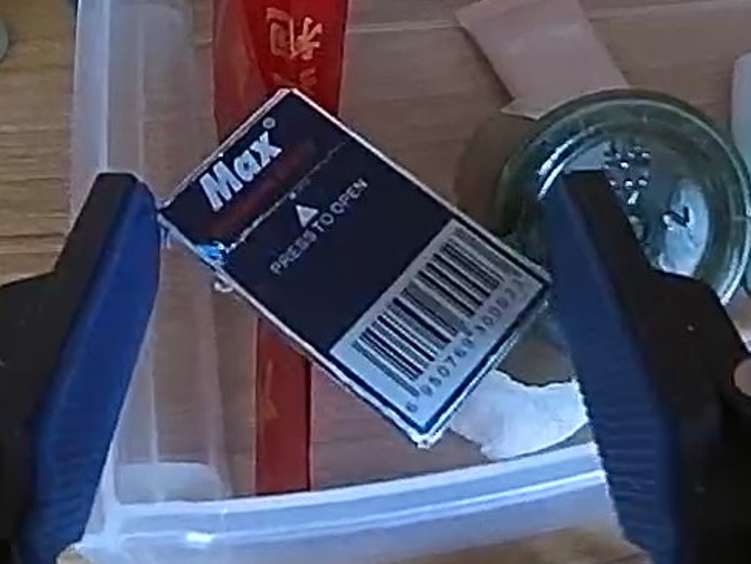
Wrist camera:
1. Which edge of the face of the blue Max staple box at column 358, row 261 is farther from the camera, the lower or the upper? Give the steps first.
Normal (right, down, forward): [-0.06, -0.35, -0.94]
Result: Upper.
